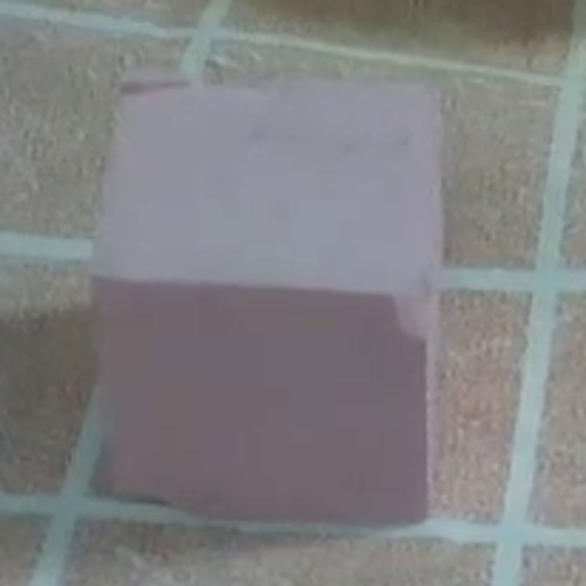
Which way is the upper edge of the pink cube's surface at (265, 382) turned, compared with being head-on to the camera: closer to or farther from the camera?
Closer

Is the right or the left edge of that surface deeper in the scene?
Left

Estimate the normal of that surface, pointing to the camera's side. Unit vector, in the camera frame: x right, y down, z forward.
x=-0.14, y=0.68, z=-0.72

